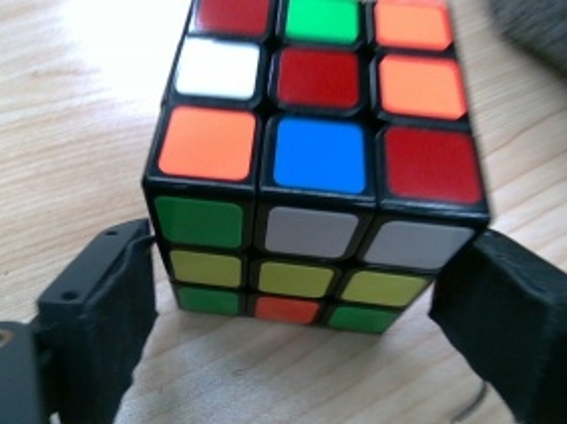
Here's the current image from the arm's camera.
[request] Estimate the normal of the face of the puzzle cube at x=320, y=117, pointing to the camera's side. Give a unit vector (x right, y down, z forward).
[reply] x=0.09, y=-0.50, z=-0.86
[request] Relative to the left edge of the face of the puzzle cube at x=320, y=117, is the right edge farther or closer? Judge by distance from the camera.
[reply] farther
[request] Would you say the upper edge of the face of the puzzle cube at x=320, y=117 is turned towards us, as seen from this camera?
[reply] no
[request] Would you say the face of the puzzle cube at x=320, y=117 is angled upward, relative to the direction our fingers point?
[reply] yes
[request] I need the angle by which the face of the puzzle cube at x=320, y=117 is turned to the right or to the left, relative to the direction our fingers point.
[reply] 2 degrees right
